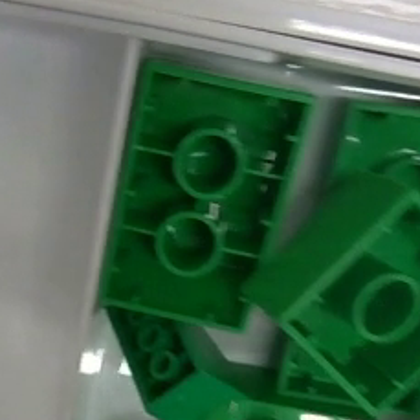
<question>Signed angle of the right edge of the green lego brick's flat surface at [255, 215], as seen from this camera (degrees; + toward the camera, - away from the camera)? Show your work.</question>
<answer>Normal (right, down, forward): x=0.04, y=0.21, z=-0.98
Result: -6</answer>
